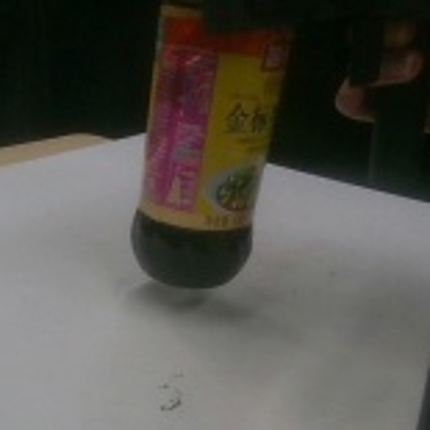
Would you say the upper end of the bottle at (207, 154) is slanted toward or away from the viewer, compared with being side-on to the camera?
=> toward
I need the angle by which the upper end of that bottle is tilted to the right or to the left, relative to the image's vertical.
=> 8 degrees right
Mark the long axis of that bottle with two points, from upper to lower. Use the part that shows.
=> (228, 2) and (188, 287)
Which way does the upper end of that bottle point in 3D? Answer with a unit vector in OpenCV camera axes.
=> (0.13, -0.95, -0.28)
